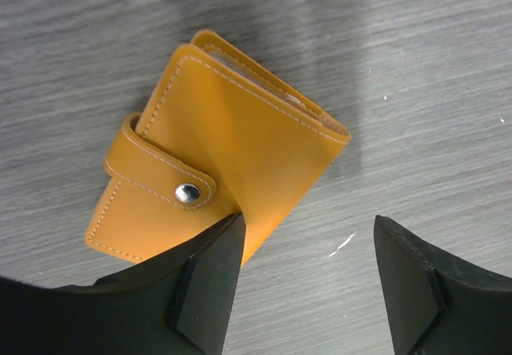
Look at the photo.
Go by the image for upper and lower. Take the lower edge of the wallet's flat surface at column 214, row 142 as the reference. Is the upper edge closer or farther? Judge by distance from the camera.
Closer
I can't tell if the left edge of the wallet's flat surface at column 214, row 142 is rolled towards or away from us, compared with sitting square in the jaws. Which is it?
Towards
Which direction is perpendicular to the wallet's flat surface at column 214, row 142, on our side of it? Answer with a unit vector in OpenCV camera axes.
[0.07, 0.59, -0.81]
